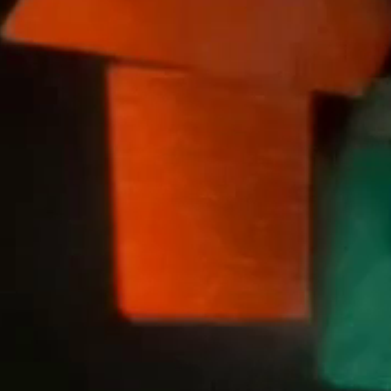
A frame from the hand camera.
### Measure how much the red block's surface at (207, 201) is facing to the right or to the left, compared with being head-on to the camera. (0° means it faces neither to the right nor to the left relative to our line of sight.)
3 degrees left

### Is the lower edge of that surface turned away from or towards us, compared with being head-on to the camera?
away

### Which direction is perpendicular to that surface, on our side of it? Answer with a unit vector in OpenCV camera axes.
x=-0.05, y=0.38, z=-0.93

